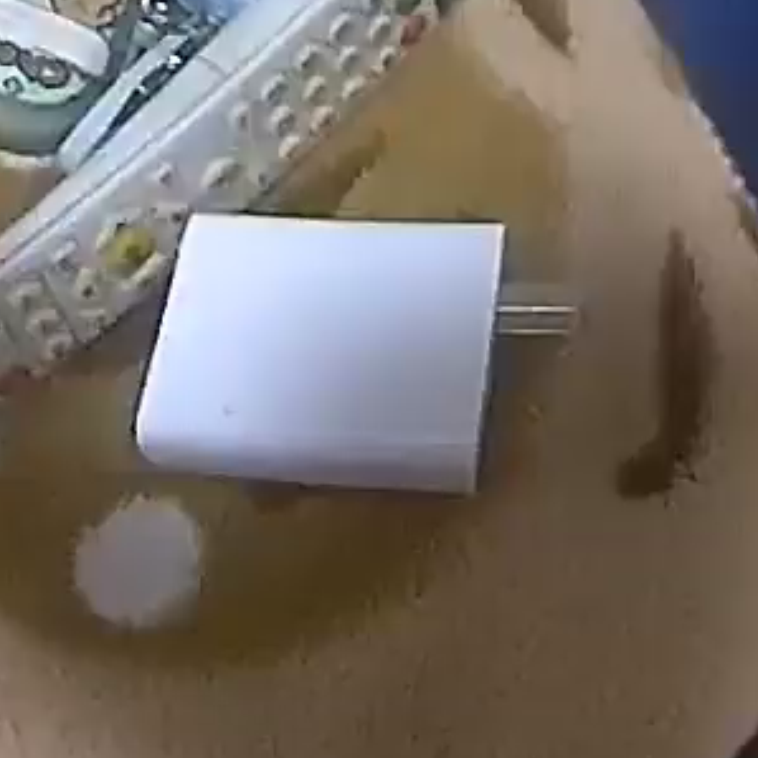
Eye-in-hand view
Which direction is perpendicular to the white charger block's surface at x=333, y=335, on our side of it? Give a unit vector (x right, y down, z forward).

[-0.04, -0.29, -0.96]

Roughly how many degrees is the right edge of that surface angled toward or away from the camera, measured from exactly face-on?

4 degrees toward the camera.

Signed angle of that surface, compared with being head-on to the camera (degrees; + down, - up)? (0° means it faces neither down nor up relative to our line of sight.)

-19

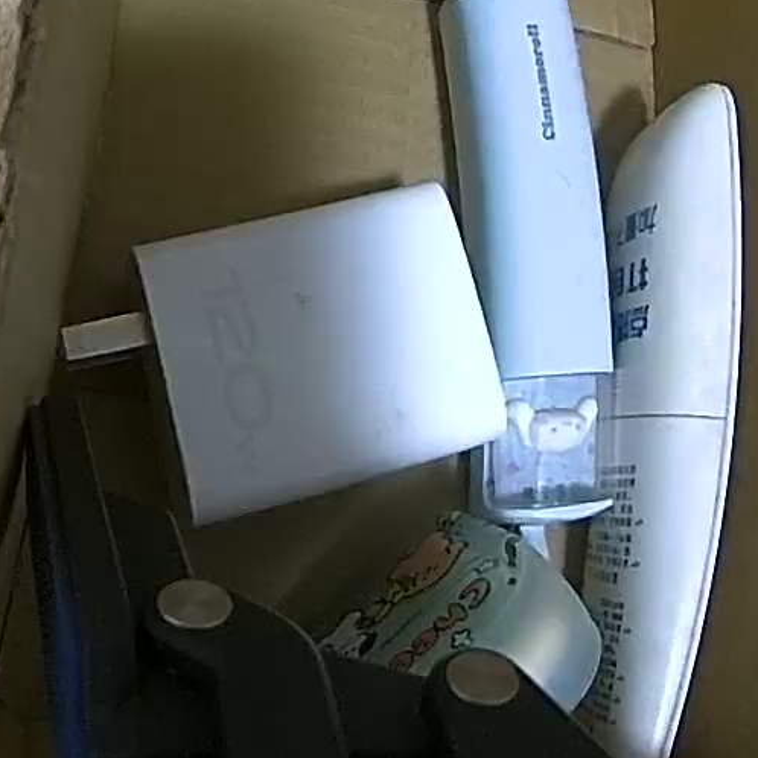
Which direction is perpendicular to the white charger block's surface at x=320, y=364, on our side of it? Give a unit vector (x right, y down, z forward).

[0.29, -0.09, -0.95]

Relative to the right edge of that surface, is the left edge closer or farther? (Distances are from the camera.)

Closer.

